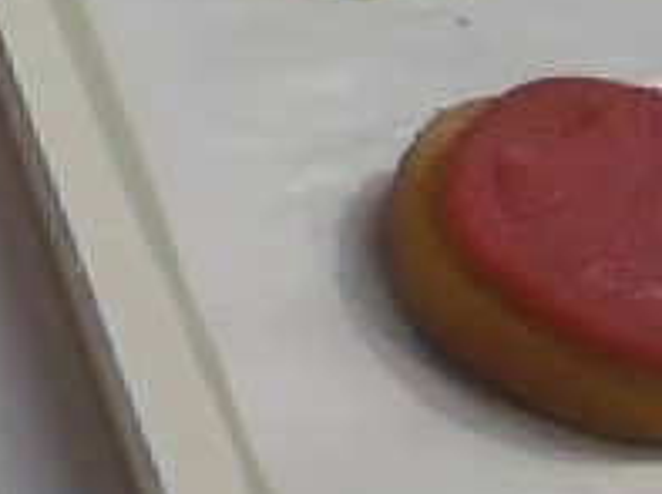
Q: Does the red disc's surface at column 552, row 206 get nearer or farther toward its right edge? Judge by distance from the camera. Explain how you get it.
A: Normal (right, down, forward): [0.29, -0.71, -0.65]
Result: Farther.
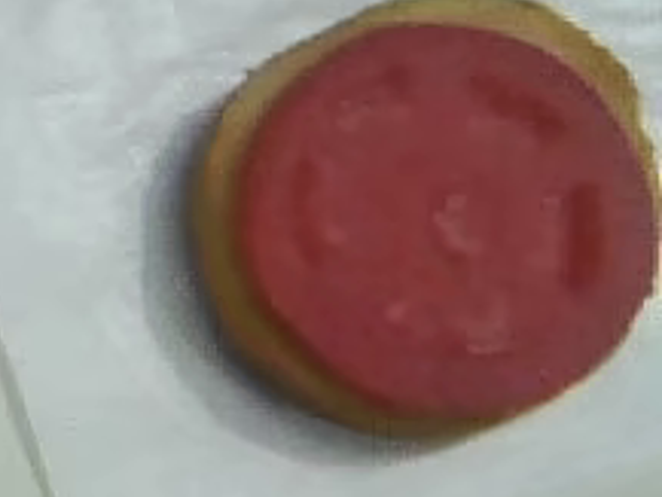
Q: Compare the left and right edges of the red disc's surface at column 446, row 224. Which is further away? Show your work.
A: Normal (right, down, forward): [0.36, -0.22, -0.91]
Result: Right.
